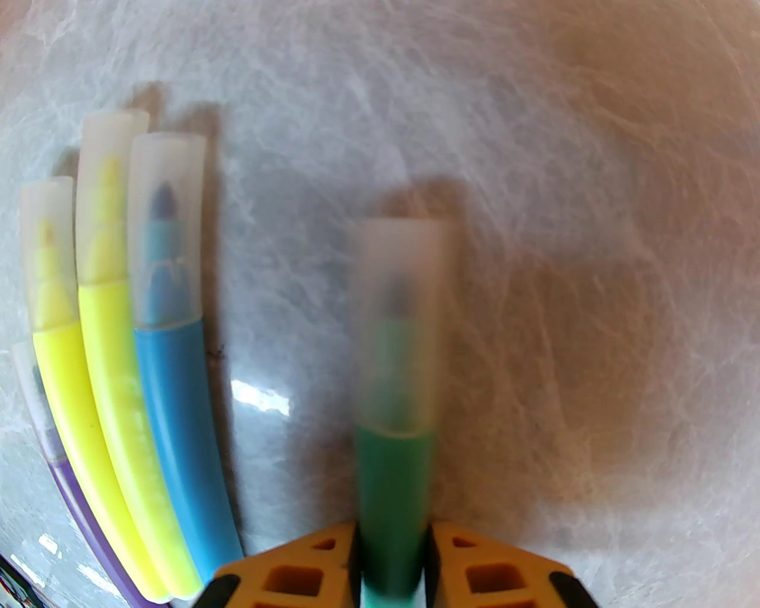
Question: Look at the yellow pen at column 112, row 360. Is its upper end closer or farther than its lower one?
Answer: Closer.

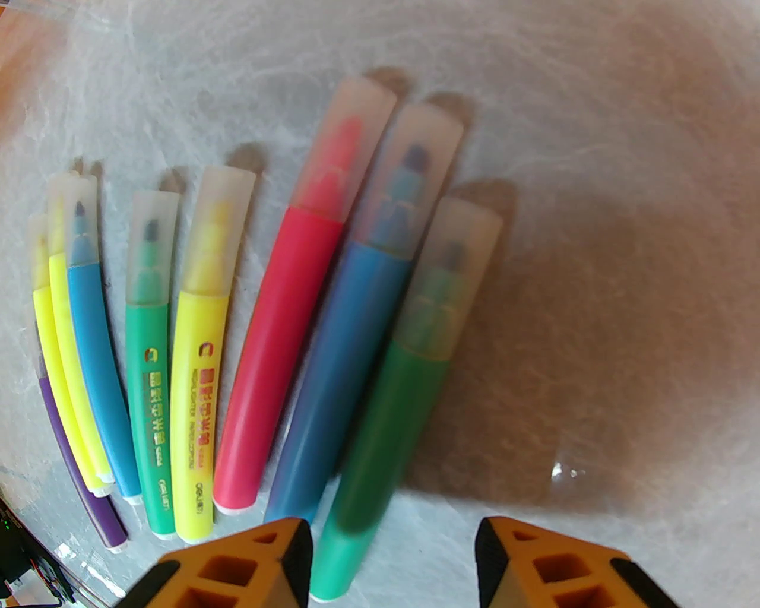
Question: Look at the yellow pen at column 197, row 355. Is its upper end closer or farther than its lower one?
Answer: Closer.

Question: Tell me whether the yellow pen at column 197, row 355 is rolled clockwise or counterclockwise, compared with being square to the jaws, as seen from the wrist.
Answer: Clockwise.

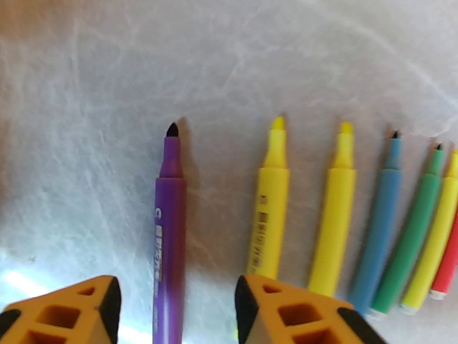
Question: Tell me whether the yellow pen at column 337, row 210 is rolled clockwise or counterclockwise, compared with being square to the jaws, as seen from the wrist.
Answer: Clockwise.

